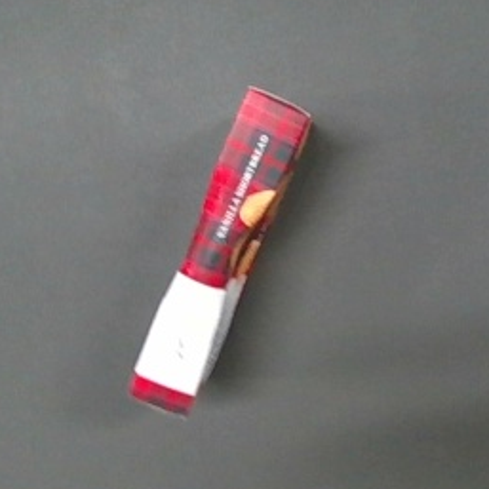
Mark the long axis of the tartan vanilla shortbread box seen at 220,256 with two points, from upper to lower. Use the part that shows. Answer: 283,100 and 159,407
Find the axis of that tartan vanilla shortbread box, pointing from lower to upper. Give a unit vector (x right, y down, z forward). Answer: [0.38, -0.92, -0.13]
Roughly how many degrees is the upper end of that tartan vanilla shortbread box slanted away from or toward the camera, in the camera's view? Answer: toward by 10 degrees
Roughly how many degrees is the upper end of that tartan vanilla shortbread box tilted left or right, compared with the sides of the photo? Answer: right by 22 degrees
